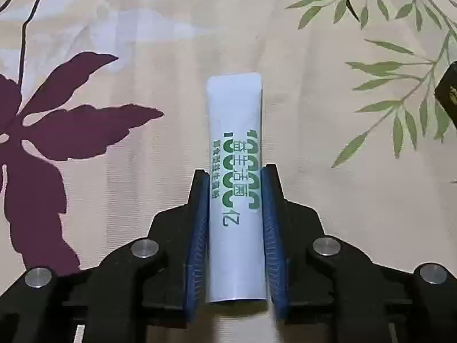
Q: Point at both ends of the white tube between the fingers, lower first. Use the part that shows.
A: (x=236, y=303) and (x=233, y=73)
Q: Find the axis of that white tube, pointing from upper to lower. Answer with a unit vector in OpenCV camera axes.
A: [0.01, 0.90, -0.43]
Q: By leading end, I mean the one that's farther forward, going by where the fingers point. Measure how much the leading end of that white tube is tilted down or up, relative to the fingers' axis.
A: 37 deg up
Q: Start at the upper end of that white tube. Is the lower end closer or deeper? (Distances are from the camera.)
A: closer
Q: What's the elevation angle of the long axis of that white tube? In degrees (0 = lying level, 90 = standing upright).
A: 1 deg
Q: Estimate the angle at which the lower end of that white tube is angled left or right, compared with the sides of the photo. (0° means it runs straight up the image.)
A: 1 deg right
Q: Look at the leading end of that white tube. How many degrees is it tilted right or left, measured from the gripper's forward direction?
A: 1 deg left
